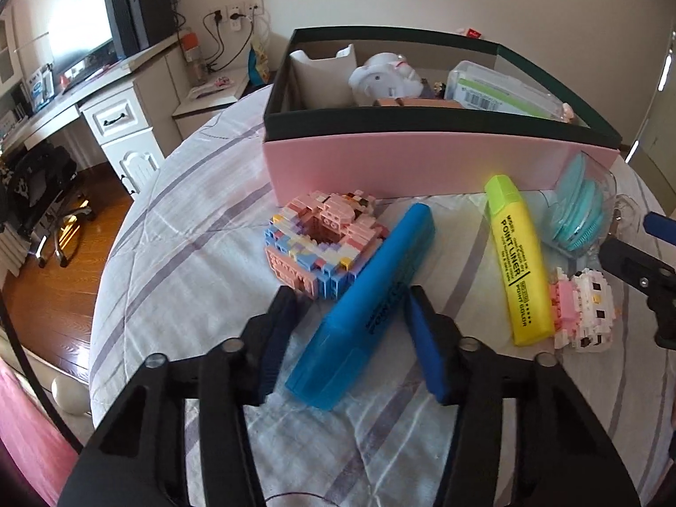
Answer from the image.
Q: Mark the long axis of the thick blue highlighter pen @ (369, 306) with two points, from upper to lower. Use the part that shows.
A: (429, 206) and (303, 401)
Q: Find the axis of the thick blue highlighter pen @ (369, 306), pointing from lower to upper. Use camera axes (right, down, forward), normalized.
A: x=0.55, y=-0.70, z=0.45
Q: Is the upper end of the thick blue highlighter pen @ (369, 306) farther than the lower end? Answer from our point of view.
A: Yes
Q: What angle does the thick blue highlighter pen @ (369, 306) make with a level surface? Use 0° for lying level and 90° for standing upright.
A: 0°
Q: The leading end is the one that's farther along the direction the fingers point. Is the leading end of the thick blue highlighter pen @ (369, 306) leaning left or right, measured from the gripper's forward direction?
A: Right
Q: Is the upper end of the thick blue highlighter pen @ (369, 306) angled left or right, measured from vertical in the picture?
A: Right
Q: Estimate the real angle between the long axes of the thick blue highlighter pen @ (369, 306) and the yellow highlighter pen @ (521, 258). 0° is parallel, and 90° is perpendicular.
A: 25°
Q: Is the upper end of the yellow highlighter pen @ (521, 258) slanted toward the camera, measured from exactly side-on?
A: No
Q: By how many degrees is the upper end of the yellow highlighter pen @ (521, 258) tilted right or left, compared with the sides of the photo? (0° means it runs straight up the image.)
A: Left by 12°
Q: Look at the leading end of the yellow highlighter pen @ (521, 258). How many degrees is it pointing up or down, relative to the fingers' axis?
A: Up by 37°
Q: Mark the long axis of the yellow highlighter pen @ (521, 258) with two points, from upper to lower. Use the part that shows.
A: (497, 175) and (534, 343)
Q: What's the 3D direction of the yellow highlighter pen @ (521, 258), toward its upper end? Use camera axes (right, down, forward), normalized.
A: x=0.15, y=-0.85, z=0.50
